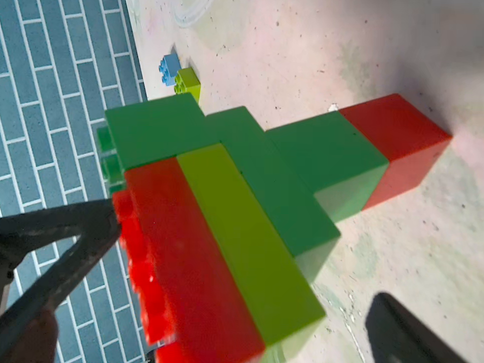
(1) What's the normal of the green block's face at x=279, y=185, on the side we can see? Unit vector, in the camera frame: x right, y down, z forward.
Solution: x=0.19, y=-0.56, z=-0.81
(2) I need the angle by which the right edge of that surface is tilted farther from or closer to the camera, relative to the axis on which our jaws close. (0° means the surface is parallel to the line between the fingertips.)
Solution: 6 degrees farther
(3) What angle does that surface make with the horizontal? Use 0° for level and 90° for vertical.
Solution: 89 degrees
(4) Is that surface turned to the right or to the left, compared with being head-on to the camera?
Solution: Right
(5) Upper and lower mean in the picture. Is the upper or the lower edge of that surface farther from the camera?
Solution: Upper
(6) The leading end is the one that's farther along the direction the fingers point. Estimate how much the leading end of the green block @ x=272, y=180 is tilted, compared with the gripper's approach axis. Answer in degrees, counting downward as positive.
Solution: -23
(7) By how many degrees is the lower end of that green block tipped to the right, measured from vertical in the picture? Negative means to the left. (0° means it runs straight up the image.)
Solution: 36
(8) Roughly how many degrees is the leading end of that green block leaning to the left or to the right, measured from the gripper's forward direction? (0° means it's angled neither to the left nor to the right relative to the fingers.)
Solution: 31 degrees left
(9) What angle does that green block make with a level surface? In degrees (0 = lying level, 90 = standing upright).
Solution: 5 degrees
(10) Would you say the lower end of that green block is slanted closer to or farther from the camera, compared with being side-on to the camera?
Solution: Closer
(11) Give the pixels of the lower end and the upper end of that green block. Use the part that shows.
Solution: x=333, y=265 and x=219, y=106
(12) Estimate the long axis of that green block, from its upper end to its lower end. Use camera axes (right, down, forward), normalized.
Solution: x=0.53, y=0.75, z=-0.39
